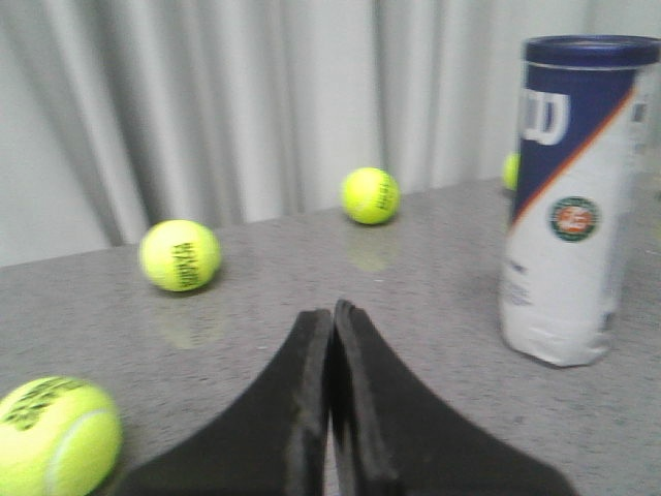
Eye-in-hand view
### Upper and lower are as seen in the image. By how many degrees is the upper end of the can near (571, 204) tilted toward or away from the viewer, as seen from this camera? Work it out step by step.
Ends: upper (591, 35); lower (551, 364)
Axis, lower to upper (right, down, forward): (-0.06, -0.91, -0.41)
Result: 21 degrees toward the viewer

